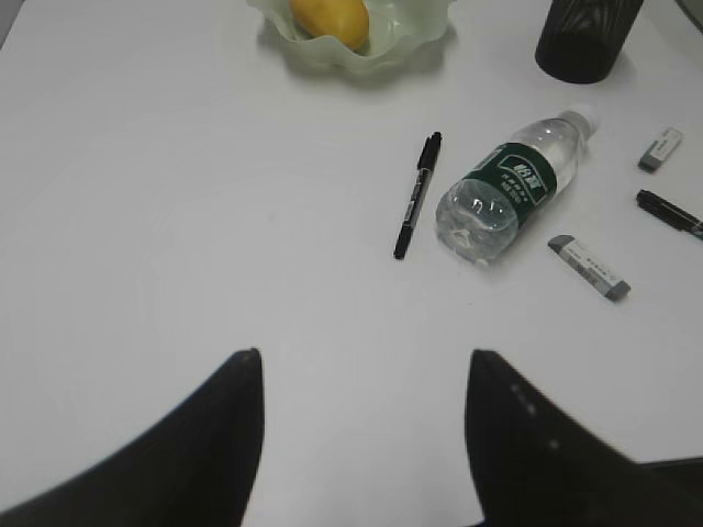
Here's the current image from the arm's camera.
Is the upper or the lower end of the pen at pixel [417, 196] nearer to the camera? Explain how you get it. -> Ends: lower [398, 259]; upper [436, 132]
Axis, upper to lower (right, down, forward): x=-0.29, y=0.80, z=-0.53
Result: The lower end
